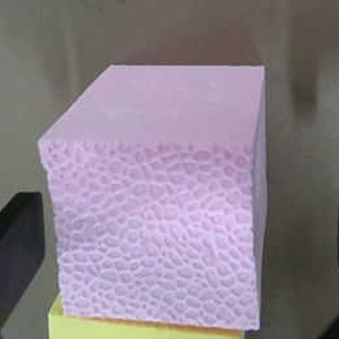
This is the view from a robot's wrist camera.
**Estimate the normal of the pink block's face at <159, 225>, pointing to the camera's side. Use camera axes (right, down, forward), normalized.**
(-0.19, 0.49, -0.85)

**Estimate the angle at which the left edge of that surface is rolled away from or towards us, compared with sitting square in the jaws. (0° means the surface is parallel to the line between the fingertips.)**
away from us by 6°

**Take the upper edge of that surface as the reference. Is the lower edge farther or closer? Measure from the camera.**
farther

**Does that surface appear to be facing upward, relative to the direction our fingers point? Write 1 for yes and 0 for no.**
0

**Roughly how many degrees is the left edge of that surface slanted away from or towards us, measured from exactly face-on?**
away from us by 14°

